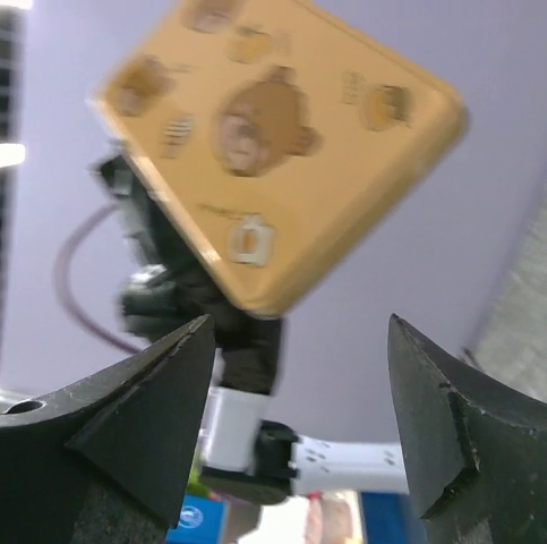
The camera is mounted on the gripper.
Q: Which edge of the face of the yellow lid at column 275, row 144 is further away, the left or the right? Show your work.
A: Normal (right, down, forward): x=-0.49, y=-0.29, z=-0.82
Result: Left.
